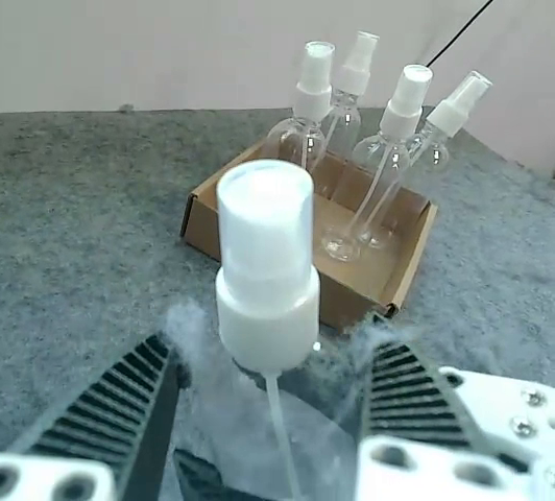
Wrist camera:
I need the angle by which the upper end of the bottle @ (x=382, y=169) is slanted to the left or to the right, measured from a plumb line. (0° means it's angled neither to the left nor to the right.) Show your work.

Ends: upper (x=419, y=64); lower (x=348, y=263)
Axis, lower to upper (right, down, forward): (0.09, -0.61, -0.79)
Up: (0.30, -0.73, -0.61)
Result: Left by 7 degrees

